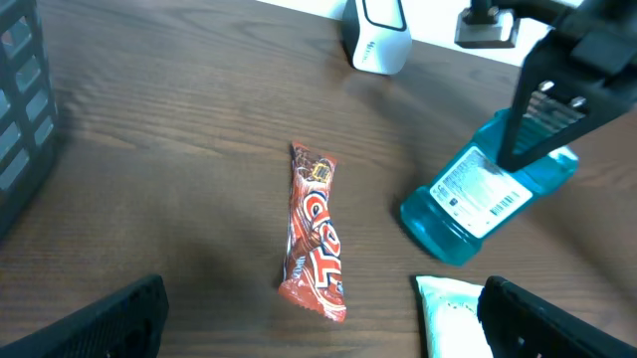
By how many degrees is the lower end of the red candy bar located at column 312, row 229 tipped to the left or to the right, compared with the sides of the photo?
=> 0 deg
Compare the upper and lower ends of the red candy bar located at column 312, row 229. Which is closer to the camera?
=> lower
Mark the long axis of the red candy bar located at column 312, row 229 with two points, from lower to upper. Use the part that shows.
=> column 312, row 323 and column 312, row 142
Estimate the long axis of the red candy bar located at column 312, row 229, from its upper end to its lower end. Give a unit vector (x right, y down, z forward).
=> x=0.01, y=0.71, z=-0.71
